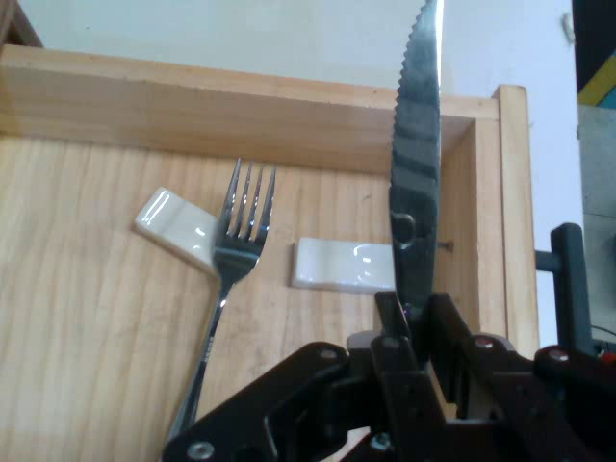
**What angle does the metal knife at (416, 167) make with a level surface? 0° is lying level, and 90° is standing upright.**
35°

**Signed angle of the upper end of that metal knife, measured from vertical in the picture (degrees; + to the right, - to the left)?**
1

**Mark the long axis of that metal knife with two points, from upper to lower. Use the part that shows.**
(419, 0) and (414, 322)

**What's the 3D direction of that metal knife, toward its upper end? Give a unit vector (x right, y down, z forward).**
x=-0.03, y=-0.97, z=-0.23

